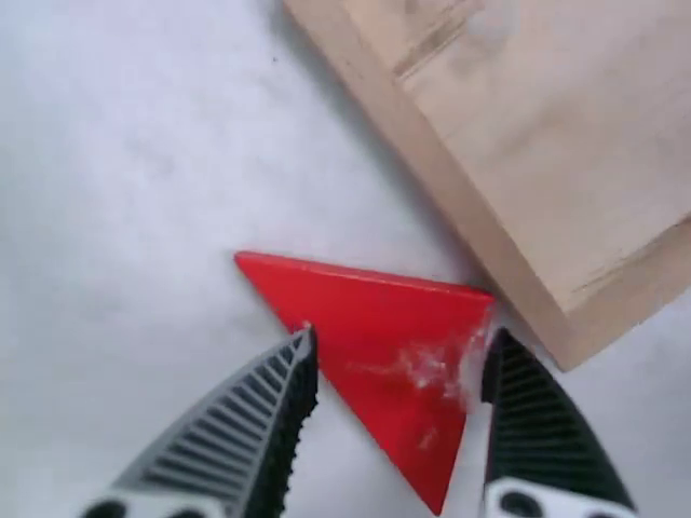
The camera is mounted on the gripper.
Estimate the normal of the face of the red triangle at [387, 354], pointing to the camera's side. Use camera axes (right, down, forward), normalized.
x=-0.03, y=0.21, z=-0.98

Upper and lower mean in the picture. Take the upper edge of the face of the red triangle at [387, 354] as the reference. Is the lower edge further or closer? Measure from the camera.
Further

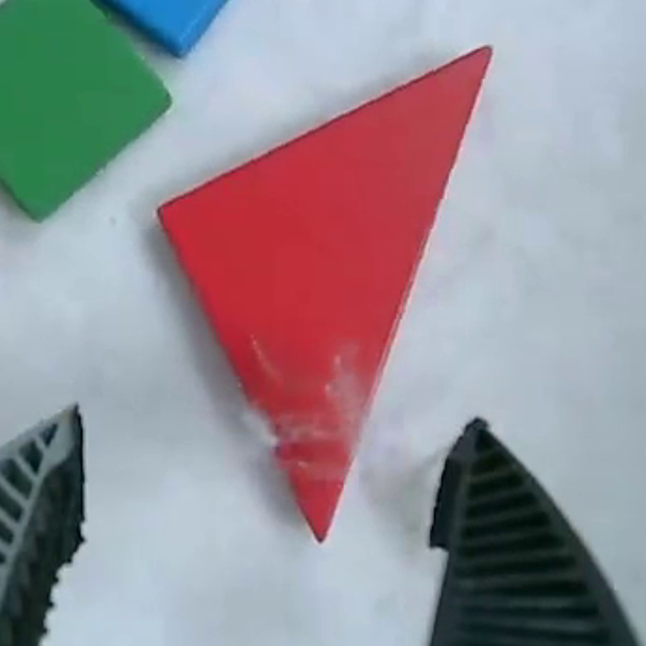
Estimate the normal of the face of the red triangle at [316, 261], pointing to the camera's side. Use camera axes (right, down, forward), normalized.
x=0.15, y=0.04, z=-0.99

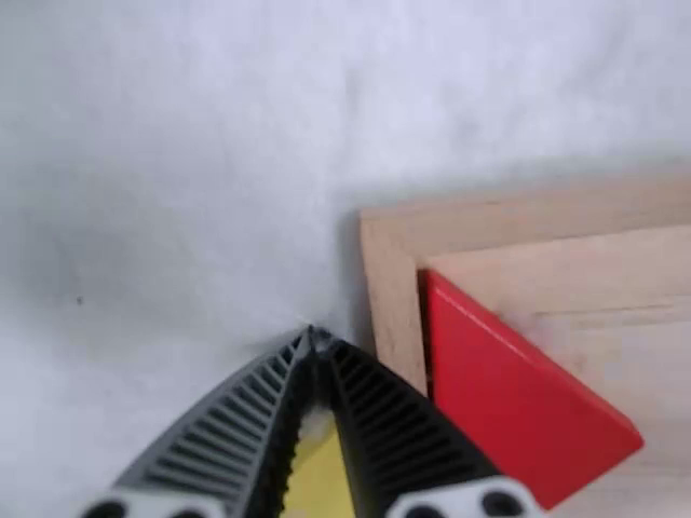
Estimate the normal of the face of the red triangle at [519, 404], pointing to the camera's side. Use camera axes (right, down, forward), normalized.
x=-0.01, y=0.42, z=-0.91

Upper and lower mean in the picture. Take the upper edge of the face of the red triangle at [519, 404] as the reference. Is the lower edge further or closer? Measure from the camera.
Further

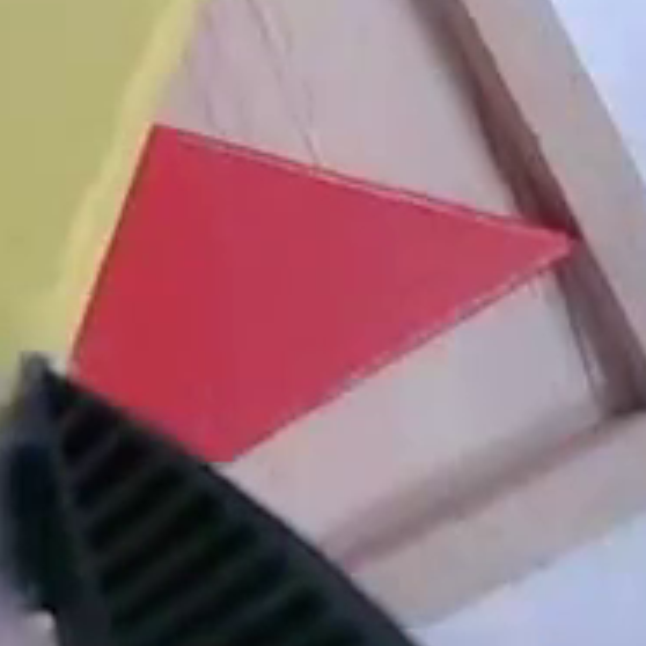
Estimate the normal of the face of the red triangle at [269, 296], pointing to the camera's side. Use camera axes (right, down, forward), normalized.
x=0.26, y=-0.02, z=-0.97

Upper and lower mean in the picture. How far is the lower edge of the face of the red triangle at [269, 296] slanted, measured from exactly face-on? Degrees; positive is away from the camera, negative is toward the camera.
-2

